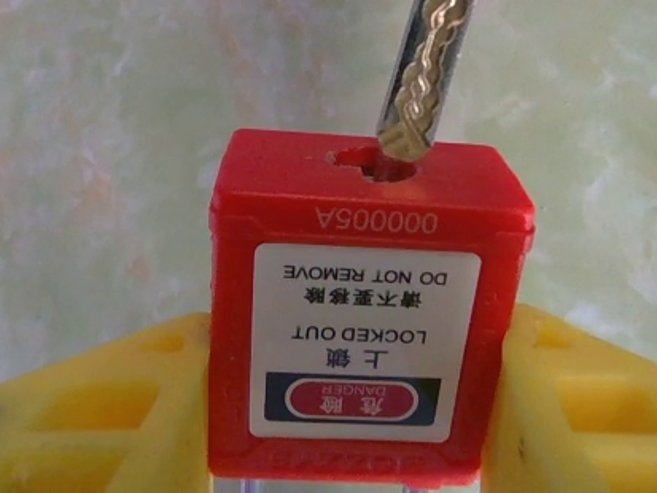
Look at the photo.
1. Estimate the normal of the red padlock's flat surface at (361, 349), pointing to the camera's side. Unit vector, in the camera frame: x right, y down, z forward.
x=0.01, y=0.56, z=-0.83
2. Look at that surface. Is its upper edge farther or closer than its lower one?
Closer.
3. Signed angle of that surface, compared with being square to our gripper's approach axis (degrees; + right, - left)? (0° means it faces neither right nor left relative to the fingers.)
3
